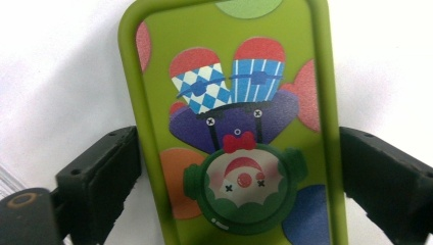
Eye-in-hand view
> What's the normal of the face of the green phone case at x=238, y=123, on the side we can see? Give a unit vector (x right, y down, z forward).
x=-0.02, y=0.16, z=-0.99
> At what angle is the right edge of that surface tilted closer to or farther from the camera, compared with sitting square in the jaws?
1 deg closer.
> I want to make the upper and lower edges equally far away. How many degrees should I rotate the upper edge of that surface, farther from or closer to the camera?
Turn it 9 deg farther from the camera.
